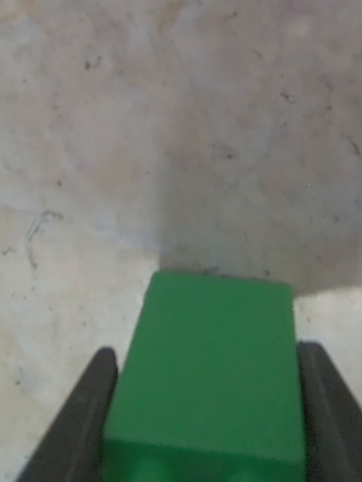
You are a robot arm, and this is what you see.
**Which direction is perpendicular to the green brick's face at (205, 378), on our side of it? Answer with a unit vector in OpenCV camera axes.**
x=0.03, y=-0.84, z=-0.55

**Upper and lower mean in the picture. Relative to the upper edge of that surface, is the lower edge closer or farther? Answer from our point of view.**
closer

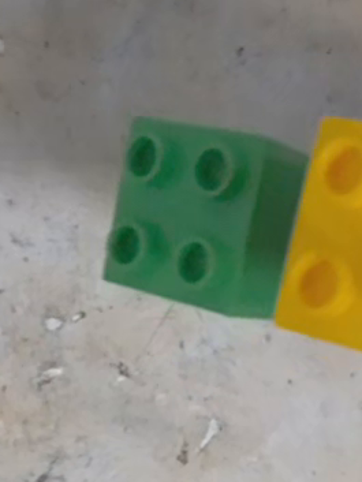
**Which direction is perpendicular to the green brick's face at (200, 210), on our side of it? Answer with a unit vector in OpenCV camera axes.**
x=-0.43, y=-0.01, z=-0.90

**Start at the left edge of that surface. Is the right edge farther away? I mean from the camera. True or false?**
false

